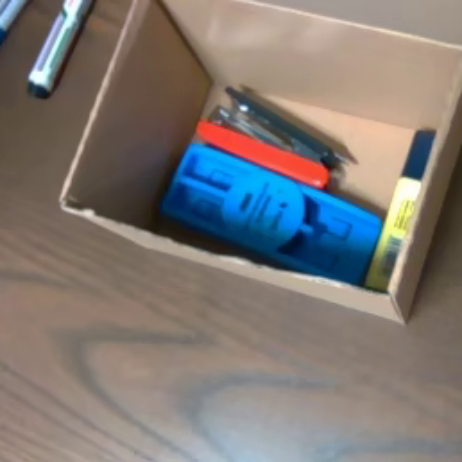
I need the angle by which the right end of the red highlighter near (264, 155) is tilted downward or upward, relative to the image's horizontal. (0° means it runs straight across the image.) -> 21° down
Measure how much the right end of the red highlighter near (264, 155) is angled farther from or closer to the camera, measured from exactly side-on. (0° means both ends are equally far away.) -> 23° closer
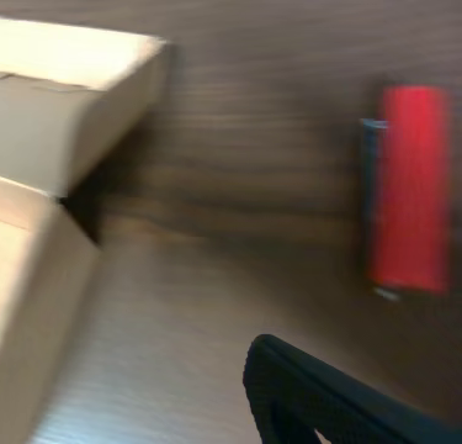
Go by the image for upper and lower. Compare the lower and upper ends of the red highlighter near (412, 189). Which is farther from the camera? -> upper
